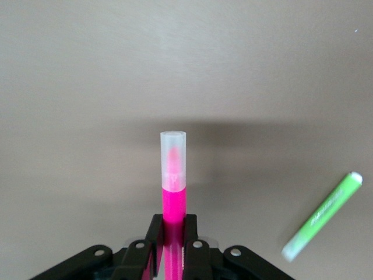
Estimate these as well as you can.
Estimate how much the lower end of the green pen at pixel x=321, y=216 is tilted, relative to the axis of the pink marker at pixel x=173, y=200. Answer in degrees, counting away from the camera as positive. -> -12
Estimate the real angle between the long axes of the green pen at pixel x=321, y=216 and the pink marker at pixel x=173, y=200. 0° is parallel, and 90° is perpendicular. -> 31 degrees
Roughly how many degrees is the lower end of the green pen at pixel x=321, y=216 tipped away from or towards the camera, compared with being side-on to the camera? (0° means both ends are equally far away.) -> 11 degrees away
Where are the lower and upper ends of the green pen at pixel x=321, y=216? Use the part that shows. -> x=285, y=258 and x=359, y=173
